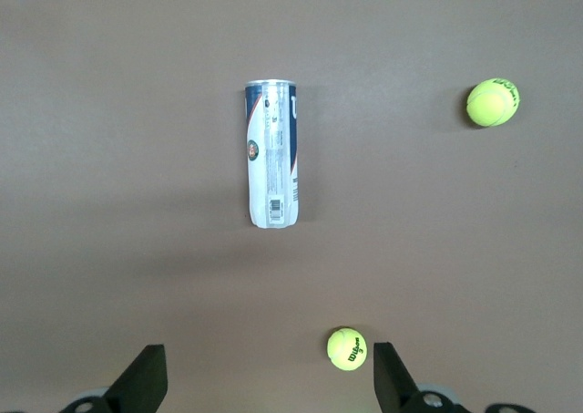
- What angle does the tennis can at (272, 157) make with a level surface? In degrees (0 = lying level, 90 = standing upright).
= 1 degree.
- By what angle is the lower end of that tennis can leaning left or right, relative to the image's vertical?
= Right by 3 degrees.
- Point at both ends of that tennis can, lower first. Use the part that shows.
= (276, 229) and (269, 80)
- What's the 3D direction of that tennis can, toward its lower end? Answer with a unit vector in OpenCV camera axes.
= (0.03, 0.98, 0.21)
